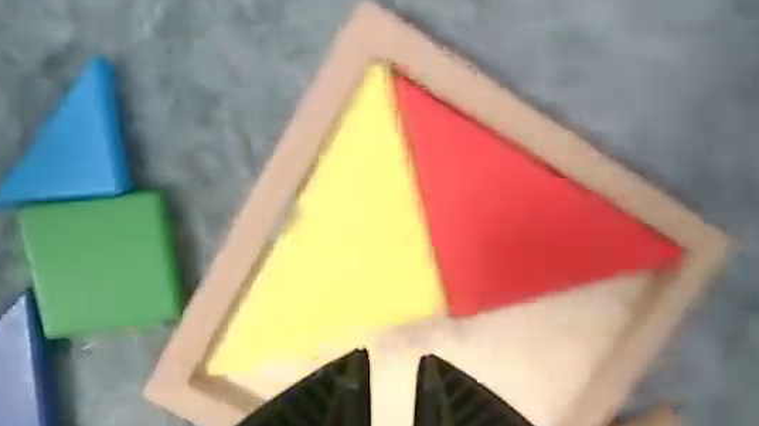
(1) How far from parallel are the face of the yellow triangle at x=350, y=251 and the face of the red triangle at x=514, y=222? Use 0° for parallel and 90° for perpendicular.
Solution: 6°.
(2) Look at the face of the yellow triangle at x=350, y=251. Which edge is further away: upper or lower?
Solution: Lower.
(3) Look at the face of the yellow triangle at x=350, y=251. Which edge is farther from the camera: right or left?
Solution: Left.
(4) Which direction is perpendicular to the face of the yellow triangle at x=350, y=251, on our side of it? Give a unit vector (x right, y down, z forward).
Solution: (-0.11, 0.13, -0.99)
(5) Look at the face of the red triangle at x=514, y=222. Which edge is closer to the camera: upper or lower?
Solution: Upper.
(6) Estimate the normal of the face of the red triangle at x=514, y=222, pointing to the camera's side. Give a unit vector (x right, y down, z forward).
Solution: (0.00, 0.15, -0.99)
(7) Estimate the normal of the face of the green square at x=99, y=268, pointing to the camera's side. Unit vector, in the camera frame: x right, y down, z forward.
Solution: (0.08, 0.14, -0.99)
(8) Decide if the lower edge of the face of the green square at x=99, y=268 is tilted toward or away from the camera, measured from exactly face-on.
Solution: Away.
